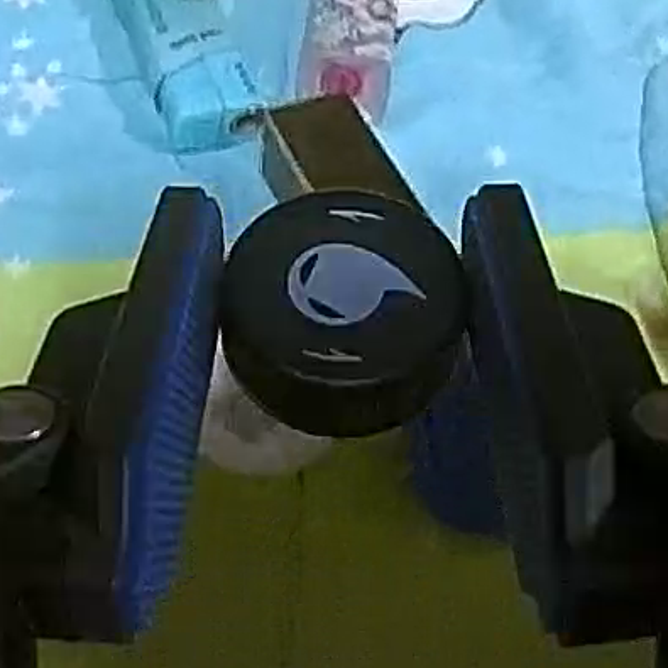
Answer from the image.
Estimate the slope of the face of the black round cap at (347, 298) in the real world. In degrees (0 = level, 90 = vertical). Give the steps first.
Normal (right, down, forward): x=-0.09, y=-0.38, z=-0.92
Up: x=0.14, y=-0.53, z=-0.84
Result: 17 degrees

